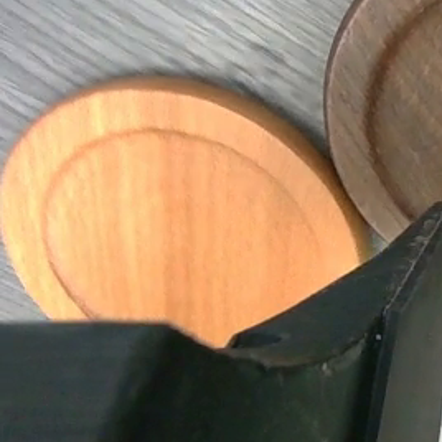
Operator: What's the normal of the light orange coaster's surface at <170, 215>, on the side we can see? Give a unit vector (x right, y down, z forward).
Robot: (-0.42, 0.52, -0.75)
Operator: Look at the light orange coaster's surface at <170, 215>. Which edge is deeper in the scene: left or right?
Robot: the left edge
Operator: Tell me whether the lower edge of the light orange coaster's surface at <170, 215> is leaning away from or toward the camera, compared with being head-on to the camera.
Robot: away
